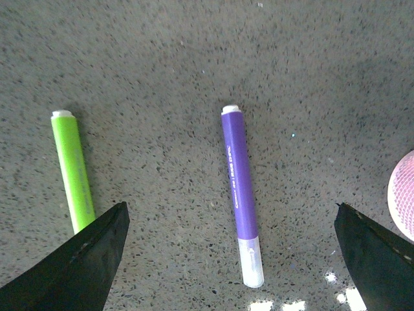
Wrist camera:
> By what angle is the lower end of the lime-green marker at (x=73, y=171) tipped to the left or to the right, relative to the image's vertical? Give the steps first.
Ends: lower (x=85, y=230); upper (x=61, y=110)
Result: Right by 11°.
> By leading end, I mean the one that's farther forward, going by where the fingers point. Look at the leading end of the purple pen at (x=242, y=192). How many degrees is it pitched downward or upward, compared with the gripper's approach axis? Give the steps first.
Ends: upper (x=229, y=105); lower (x=256, y=287)
Axis, lower to upper (right, down, forward): (-0.14, -0.99, 0.02)
Fingers: (0.00, -0.49, 0.87)
Result: Up by 60°.
